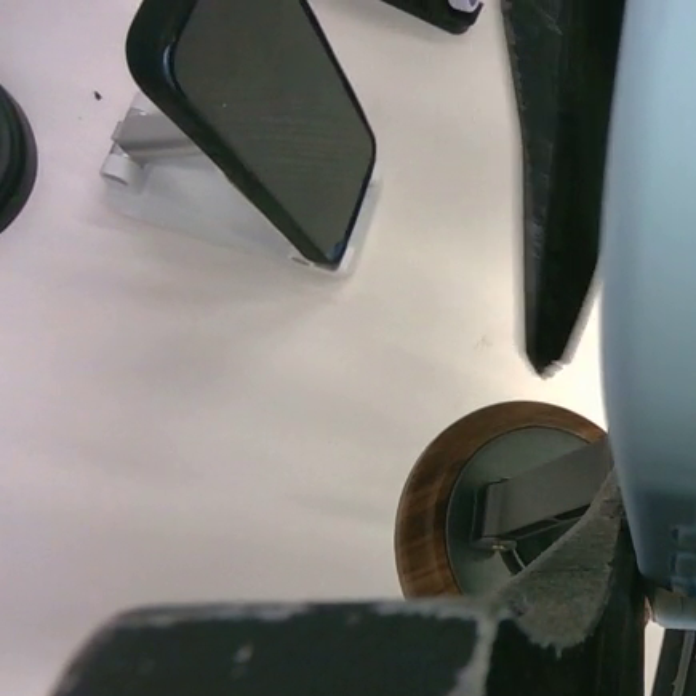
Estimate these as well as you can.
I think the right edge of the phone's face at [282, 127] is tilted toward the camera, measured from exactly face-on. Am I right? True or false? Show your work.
Normal (right, down, forward): x=0.91, y=0.21, z=-0.36
Result: False.
